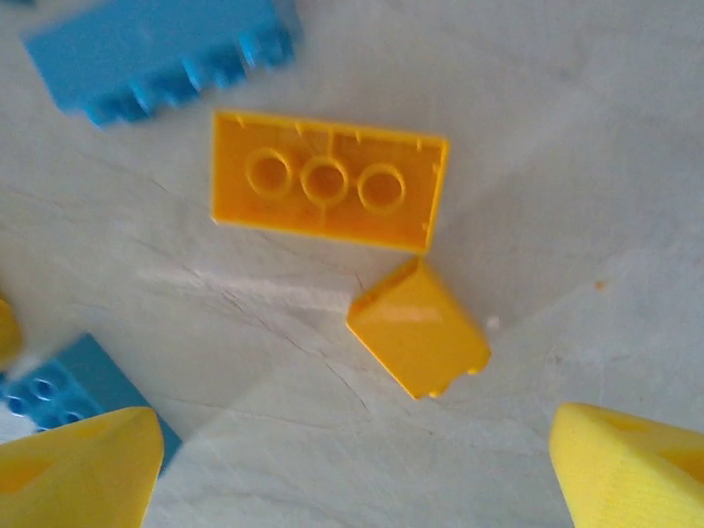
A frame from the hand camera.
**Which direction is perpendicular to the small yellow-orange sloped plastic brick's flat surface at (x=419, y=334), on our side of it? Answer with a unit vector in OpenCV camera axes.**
(-0.10, 0.34, -0.94)

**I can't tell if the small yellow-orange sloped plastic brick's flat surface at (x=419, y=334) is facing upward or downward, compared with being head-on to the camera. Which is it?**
Down.

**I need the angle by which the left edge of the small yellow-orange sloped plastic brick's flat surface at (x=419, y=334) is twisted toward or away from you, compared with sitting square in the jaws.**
6° away.

